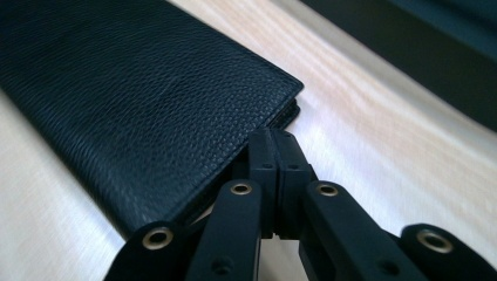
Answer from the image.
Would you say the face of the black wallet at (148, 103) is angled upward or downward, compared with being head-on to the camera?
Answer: Up
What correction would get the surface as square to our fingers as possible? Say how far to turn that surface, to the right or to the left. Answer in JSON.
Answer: {"turn": "right", "degrees": 3}
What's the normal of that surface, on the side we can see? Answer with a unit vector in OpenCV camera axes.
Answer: x=-0.03, y=-0.43, z=-0.90
